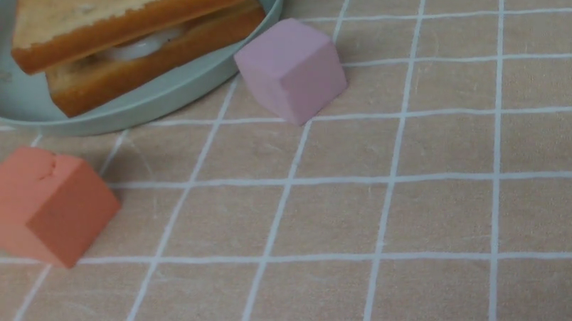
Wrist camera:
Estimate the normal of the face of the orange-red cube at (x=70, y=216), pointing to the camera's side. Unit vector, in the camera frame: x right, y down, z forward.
x=0.83, y=0.20, z=-0.53

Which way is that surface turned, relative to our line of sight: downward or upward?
Downward.

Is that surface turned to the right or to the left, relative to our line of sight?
To the right.

